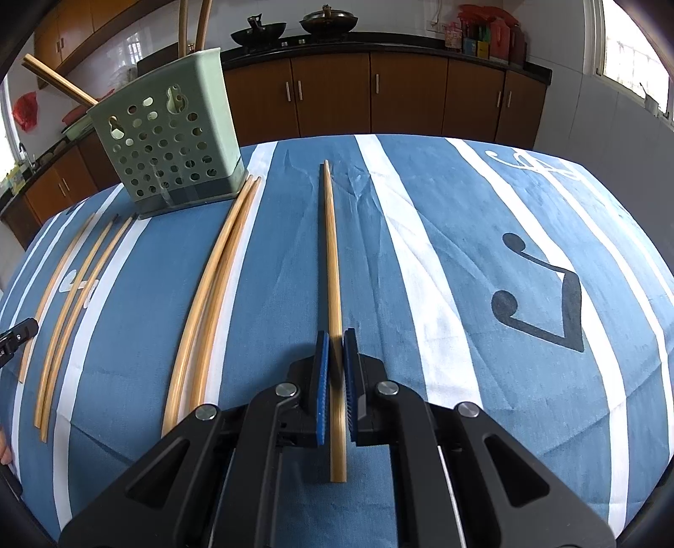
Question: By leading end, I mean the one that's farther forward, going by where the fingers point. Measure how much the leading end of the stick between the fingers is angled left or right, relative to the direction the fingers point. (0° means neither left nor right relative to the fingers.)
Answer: 3 deg left.

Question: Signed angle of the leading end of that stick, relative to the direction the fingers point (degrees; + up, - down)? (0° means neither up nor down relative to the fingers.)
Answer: 36

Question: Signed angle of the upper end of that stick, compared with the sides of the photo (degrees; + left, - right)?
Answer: 2

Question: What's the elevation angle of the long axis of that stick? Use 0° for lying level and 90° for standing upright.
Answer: 0 deg.

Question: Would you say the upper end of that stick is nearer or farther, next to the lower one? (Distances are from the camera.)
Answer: Farther.

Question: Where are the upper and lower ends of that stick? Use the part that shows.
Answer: (328, 159) and (342, 482)

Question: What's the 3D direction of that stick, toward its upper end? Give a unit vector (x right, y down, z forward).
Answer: (-0.04, -0.77, 0.63)

